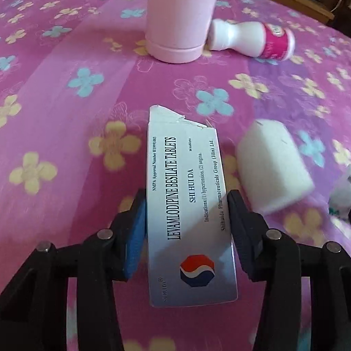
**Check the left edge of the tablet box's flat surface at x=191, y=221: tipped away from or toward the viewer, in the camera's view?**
toward

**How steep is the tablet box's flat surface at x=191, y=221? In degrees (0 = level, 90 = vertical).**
2 degrees

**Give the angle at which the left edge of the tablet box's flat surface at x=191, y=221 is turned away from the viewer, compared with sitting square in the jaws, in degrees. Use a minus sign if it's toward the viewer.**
-8

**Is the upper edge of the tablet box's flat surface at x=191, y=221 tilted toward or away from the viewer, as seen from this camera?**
away

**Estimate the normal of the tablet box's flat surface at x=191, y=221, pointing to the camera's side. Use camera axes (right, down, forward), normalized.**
[0.11, -0.36, -0.93]

